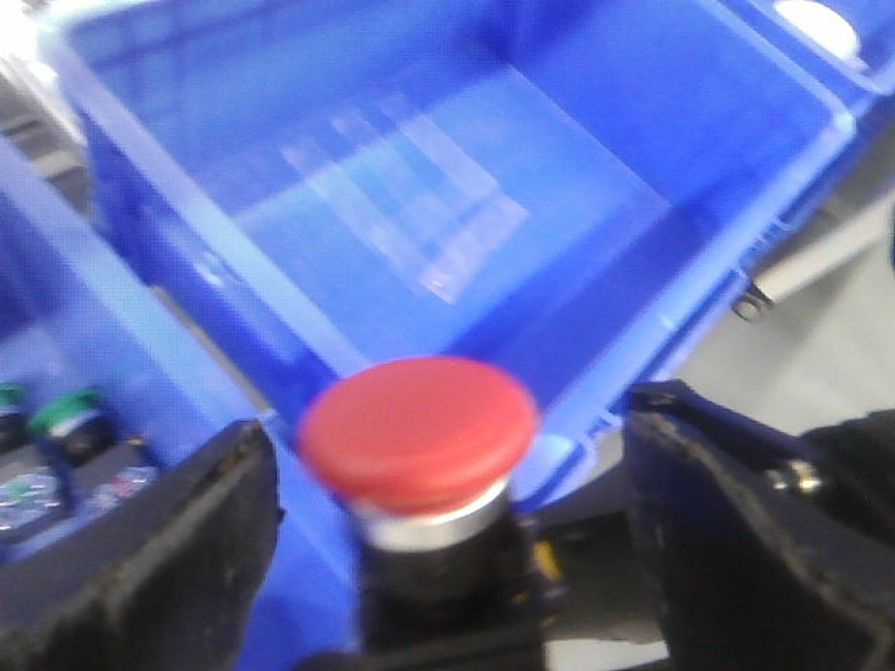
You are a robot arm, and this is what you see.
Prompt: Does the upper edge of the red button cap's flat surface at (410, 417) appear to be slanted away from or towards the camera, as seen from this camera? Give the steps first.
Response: Normal (right, down, forward): [-0.09, -0.80, -0.59]
Result: Away.

